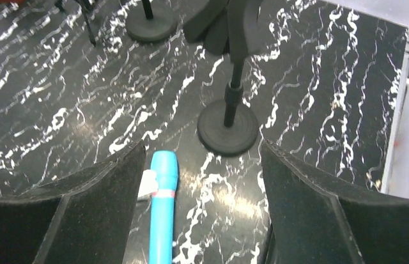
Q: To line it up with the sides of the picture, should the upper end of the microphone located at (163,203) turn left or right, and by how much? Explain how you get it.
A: Ends: upper (167,151); lower (159,263)
Result: turn it left by 4 degrees
